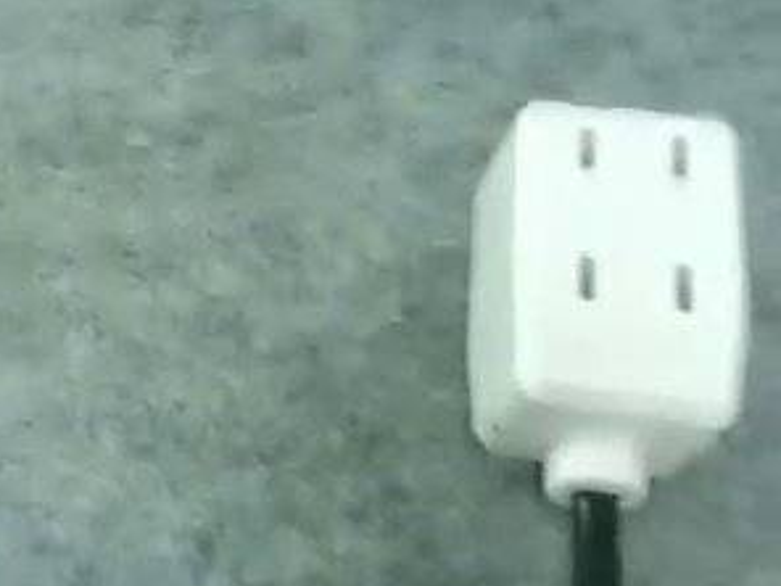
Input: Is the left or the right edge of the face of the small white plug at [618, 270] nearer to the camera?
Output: Left
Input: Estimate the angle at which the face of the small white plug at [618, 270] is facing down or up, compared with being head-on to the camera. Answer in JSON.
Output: {"direction": "up", "degrees": 33}
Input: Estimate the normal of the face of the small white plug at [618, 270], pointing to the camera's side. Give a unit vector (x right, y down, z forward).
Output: [0.18, -0.52, -0.84]
